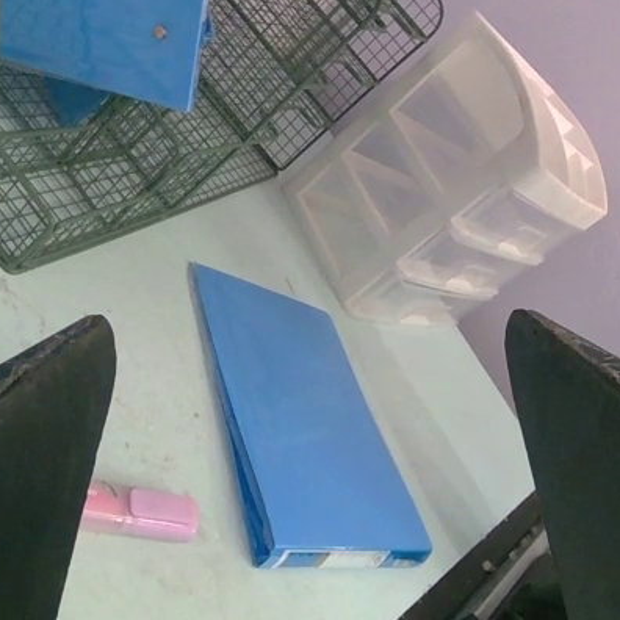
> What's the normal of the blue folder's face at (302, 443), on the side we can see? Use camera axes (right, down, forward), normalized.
[0.67, -0.60, -0.44]
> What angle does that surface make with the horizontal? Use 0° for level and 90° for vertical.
4°
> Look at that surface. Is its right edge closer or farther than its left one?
Farther
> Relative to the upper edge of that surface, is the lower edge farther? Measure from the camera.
No
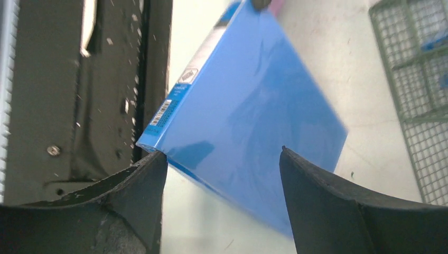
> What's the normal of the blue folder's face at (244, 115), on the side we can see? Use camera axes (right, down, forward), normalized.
[0.64, 0.01, -0.76]
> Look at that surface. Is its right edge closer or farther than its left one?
Farther
